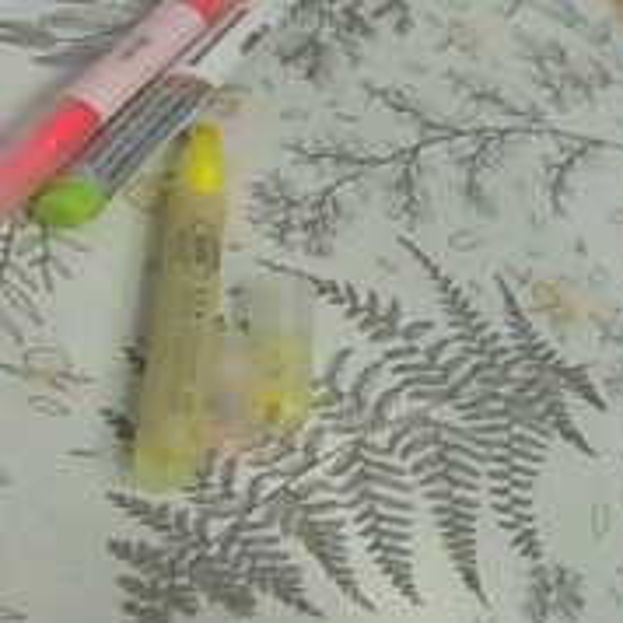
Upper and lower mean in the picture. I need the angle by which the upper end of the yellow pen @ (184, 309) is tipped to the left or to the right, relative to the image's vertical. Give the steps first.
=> Ends: upper (205, 126); lower (163, 492)
Result: 7 degrees right
